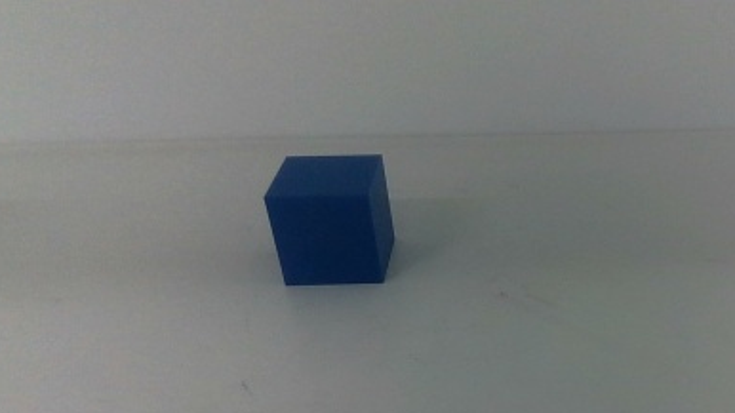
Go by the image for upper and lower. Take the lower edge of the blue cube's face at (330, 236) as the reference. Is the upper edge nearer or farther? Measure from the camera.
nearer
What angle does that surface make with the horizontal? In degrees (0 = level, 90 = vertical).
85 degrees
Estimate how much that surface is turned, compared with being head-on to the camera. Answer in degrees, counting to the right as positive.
-10
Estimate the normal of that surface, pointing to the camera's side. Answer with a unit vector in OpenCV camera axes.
(-0.12, 0.52, -0.85)
